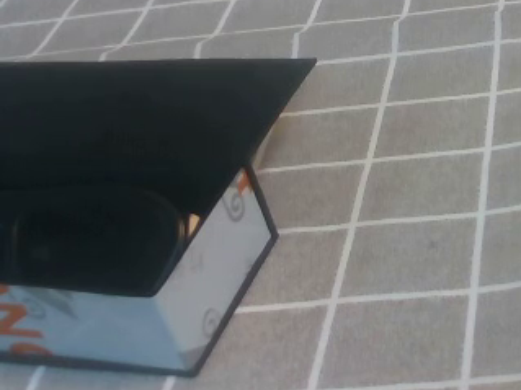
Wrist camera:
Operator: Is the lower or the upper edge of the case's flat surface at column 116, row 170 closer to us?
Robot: lower
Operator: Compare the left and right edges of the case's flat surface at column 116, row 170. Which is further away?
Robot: left
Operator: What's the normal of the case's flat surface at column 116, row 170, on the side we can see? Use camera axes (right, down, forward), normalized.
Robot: x=-0.30, y=-0.76, z=-0.58
